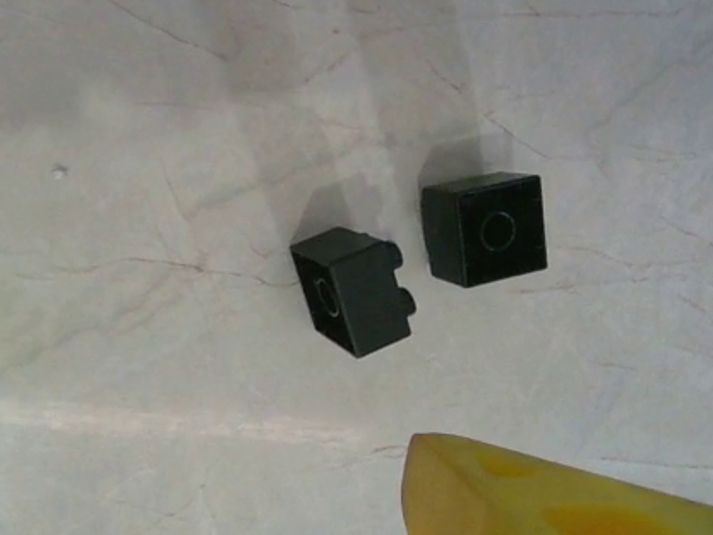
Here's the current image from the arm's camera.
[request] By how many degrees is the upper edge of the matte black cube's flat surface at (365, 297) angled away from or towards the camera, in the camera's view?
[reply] towards by 14 degrees
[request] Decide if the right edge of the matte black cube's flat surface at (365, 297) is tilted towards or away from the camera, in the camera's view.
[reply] away
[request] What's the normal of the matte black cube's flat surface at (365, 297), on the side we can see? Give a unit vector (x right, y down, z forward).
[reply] (0.45, 0.18, -0.88)
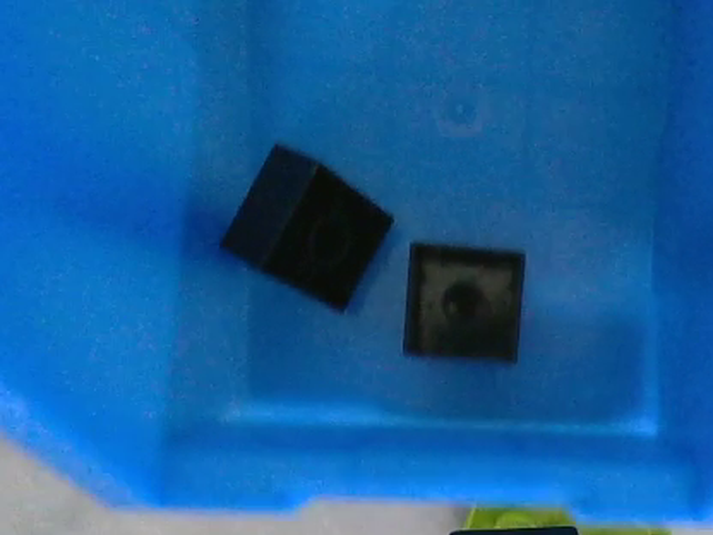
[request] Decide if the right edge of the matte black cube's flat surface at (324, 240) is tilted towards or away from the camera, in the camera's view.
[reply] away
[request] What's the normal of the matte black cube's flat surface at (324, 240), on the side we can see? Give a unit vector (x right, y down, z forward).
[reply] (0.60, 0.31, -0.74)
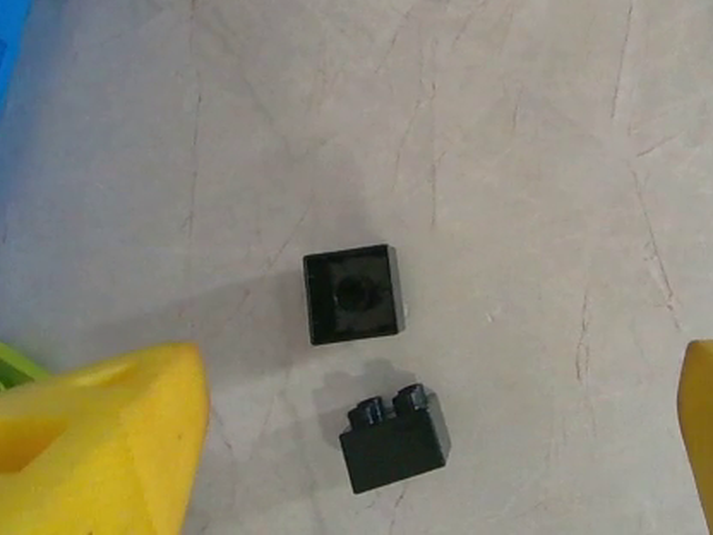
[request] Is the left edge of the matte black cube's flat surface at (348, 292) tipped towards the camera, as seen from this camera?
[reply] no
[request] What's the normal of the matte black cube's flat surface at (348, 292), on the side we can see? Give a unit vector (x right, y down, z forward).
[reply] (-0.16, -0.01, -0.99)
